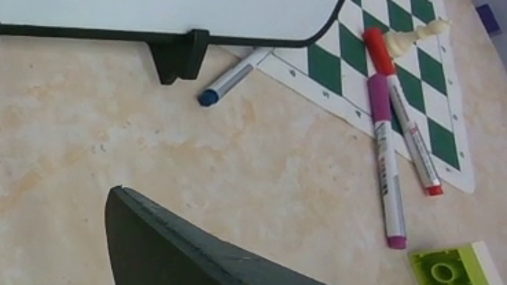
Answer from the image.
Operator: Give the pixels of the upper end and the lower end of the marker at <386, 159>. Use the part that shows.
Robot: <376, 73> and <396, 248>
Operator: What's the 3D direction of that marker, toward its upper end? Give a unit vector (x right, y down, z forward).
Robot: (0.00, -0.89, 0.46)
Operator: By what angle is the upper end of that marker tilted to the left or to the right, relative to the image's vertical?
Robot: 7 degrees left
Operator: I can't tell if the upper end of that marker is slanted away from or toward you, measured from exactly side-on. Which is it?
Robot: Away
